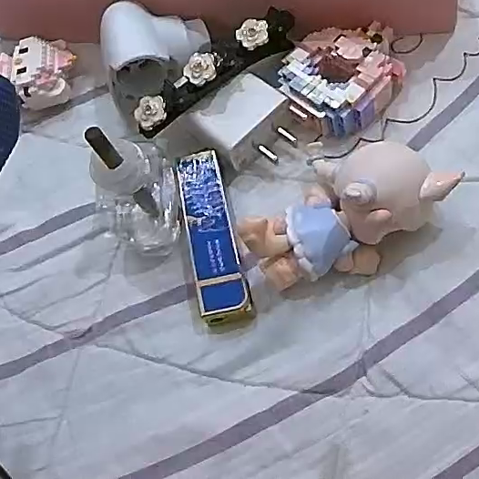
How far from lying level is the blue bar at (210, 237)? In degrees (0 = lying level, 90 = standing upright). 2°
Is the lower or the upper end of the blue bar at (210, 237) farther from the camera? Upper
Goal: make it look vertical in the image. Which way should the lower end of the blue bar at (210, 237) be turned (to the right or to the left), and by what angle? Turn it 13° left
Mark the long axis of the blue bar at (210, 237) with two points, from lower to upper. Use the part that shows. (231, 321) and (191, 152)
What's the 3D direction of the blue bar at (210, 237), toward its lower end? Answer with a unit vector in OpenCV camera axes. (0.22, 0.88, -0.42)
